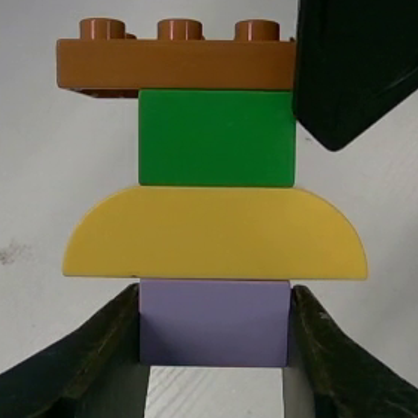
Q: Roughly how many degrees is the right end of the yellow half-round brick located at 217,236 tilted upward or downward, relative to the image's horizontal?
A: 0 degrees
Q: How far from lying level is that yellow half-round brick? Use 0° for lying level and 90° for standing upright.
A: 7 degrees
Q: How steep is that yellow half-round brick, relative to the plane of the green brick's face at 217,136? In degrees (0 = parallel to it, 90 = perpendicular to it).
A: 1 degree
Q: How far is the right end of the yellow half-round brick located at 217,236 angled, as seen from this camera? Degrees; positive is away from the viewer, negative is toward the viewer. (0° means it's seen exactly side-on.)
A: -1
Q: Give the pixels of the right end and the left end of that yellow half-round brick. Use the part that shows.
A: 368,237 and 63,236
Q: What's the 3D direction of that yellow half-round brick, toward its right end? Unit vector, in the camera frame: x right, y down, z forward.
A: [1.00, 0.00, -0.03]
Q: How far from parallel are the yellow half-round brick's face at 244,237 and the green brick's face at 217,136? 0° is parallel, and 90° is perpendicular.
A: 4 degrees
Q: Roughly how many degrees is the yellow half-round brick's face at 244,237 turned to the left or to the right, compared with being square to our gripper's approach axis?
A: to the right by 2 degrees
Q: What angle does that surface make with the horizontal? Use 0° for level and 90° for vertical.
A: 26 degrees
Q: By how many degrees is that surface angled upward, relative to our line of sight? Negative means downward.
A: -9
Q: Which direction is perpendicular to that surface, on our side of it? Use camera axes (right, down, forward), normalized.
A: [-0.02, 0.11, -0.99]
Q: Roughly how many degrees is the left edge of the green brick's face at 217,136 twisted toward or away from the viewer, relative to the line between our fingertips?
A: 0 degrees
